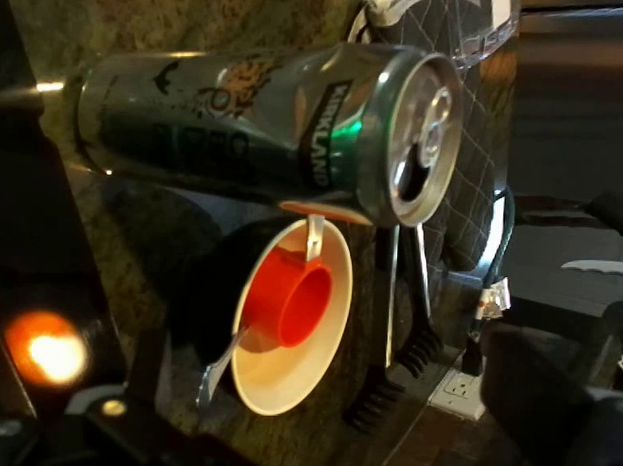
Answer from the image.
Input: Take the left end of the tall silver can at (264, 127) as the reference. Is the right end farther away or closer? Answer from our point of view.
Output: closer
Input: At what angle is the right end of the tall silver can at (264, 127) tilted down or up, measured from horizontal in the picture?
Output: down by 7°
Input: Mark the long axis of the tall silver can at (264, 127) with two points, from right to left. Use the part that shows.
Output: (459, 150) and (75, 106)
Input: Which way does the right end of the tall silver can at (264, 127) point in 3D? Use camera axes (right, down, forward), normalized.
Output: [0.84, 0.21, -0.50]
